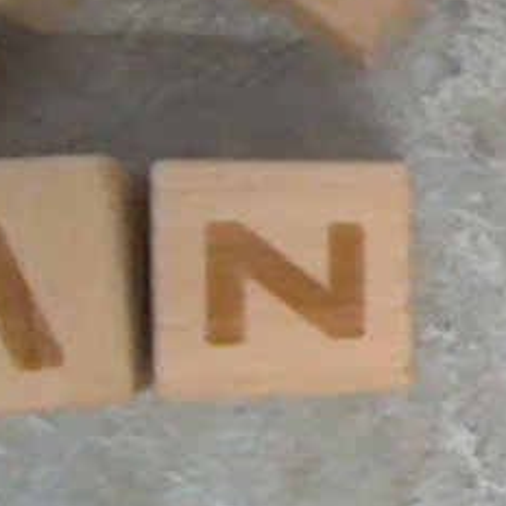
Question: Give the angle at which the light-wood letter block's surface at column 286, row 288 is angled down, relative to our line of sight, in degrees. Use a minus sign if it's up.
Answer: 3

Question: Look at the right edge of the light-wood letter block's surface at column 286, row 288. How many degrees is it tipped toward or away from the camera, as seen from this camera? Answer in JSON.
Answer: {"direction": "toward", "degrees": 3}

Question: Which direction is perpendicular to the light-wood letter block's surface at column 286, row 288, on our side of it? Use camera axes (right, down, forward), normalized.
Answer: x=-0.07, y=0.03, z=-1.00

